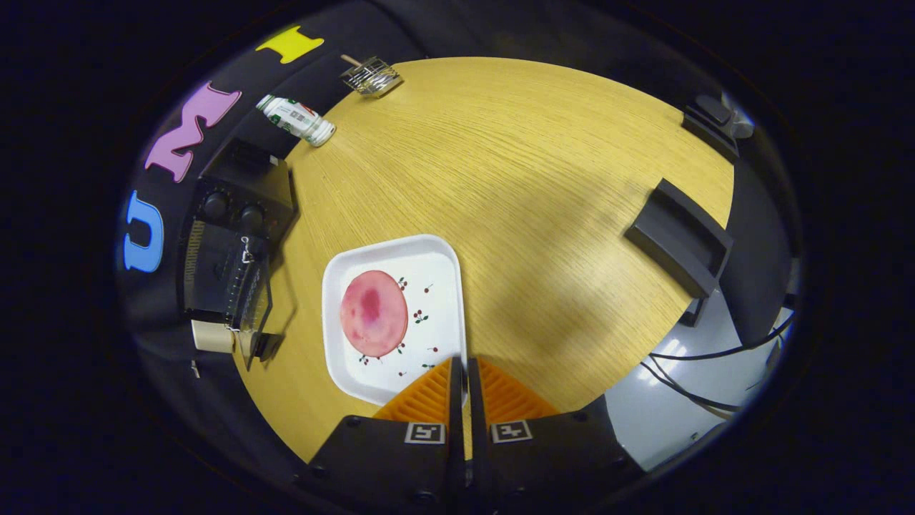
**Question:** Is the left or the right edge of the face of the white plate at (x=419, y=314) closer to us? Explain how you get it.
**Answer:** Normal (right, down, forward): [-0.32, -0.24, -0.92]
Result: right

